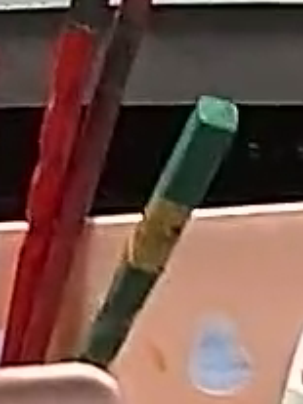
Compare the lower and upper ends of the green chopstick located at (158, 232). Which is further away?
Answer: The lower end.
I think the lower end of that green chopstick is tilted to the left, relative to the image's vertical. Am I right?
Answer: Yes.
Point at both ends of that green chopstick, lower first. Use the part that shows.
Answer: (90, 363) and (228, 101)
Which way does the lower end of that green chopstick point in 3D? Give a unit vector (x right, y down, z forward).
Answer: (-0.35, 0.69, 0.63)
